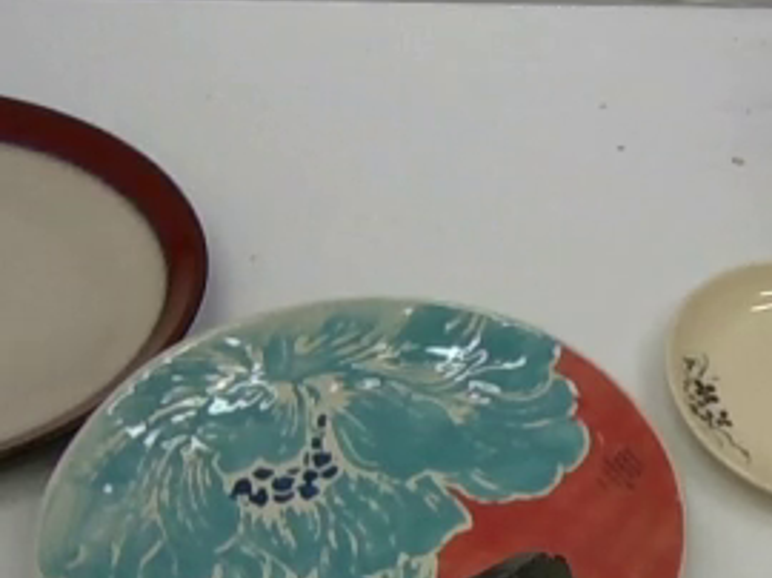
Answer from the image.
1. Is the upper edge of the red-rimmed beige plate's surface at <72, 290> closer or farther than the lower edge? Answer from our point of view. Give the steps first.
Normal (right, down, forward): x=-0.02, y=-0.66, z=-0.75
Result: Farther
